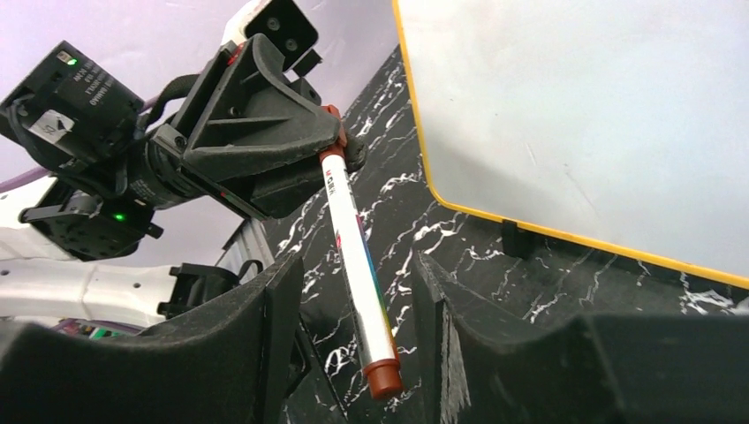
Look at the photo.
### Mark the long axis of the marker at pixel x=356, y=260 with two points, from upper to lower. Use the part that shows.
x=324, y=130 and x=390, y=398

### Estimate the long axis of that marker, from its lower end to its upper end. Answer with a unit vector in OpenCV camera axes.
(-0.22, -0.69, 0.69)

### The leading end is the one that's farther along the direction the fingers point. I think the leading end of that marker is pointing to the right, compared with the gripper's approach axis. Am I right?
No.

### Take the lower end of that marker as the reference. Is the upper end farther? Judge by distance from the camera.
Yes.

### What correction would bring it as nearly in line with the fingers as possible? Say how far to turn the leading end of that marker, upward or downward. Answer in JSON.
{"turn": "up", "degrees": 4}

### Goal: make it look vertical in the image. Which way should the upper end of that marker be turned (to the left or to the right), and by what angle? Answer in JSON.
{"turn": "right", "degrees": 14}

